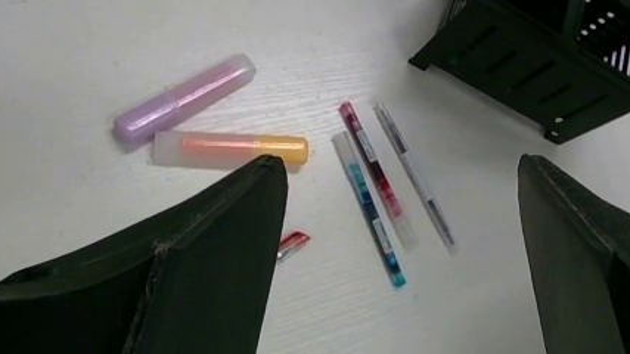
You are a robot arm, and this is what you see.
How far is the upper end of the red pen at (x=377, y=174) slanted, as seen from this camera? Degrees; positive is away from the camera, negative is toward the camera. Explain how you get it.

Ends: upper (x=344, y=102); lower (x=412, y=247)
Axis, lower to upper (right, down, forward): (-0.42, -0.91, 0.06)
Result: 1

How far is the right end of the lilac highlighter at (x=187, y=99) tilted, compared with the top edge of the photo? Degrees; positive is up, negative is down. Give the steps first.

Ends: right (x=252, y=63); left (x=115, y=137)
Result: 28

